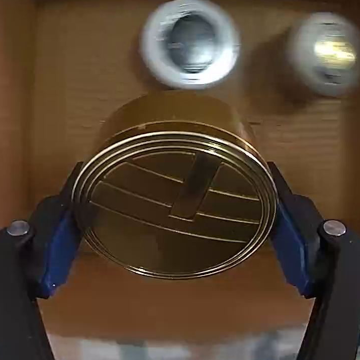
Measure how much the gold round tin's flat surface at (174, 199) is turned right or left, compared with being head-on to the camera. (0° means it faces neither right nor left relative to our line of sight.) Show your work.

Normal (right, down, forward): [-0.01, 0.48, -0.88]
Result: 2 deg left

